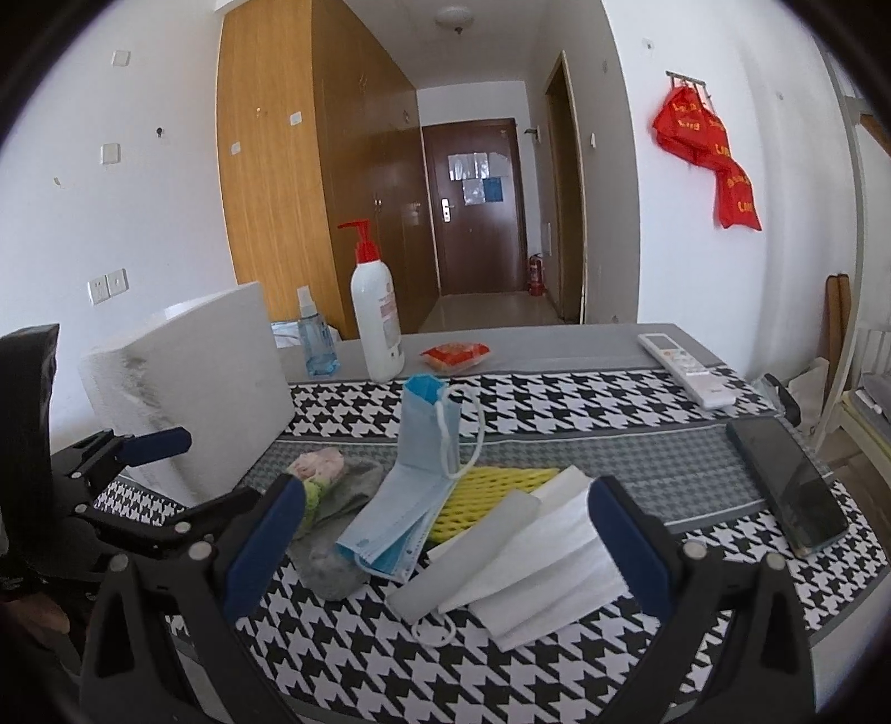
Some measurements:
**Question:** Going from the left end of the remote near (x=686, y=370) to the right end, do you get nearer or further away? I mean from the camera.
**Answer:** nearer

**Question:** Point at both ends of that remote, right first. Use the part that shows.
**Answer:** (x=728, y=411) and (x=641, y=331)

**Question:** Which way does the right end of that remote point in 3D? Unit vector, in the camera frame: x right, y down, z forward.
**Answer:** (-0.06, 0.42, -0.91)

